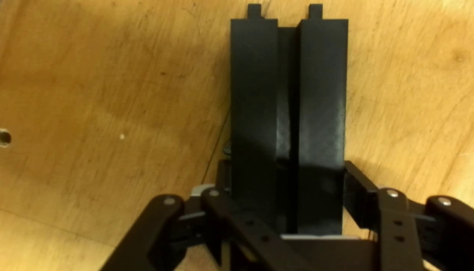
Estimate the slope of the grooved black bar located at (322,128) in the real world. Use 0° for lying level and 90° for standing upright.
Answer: 2 degrees
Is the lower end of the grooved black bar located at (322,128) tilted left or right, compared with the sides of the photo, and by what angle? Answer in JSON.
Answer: {"direction": "left", "degrees": 1}
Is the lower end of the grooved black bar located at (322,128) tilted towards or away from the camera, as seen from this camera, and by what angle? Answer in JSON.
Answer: {"direction": "away", "degrees": 5}
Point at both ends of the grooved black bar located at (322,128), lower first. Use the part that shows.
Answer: (319,235) and (324,17)
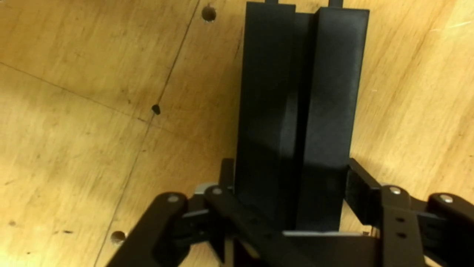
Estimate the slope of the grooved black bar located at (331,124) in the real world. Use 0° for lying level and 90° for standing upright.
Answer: 6 degrees
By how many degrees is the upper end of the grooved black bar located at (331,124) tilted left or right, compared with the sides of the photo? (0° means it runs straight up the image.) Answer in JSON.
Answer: {"direction": "right", "degrees": 8}
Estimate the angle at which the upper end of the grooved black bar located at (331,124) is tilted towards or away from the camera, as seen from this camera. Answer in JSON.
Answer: {"direction": "towards", "degrees": 7}
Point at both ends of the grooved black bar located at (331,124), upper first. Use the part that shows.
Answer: (347,7) and (315,233)
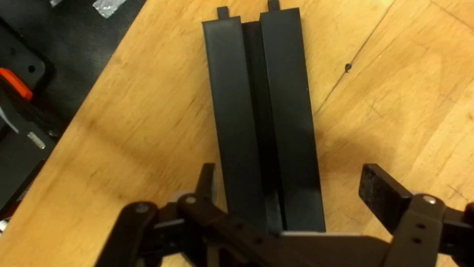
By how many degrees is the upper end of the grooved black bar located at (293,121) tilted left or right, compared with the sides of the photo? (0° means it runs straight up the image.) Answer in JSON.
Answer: {"direction": "left", "degrees": 7}
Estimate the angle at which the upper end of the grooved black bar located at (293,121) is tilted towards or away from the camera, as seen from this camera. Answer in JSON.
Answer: {"direction": "towards", "degrees": 1}
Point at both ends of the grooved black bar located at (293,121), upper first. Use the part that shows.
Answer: (279,9) and (306,231)
